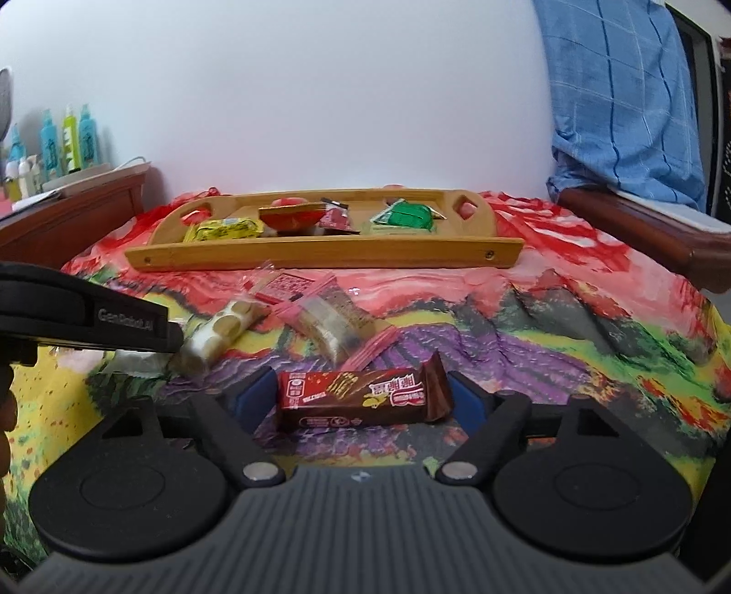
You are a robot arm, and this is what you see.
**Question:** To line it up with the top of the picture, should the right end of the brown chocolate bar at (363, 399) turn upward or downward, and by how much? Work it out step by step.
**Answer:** Ends: right (452, 390); left (274, 403)
Result: Turn it 4° downward.

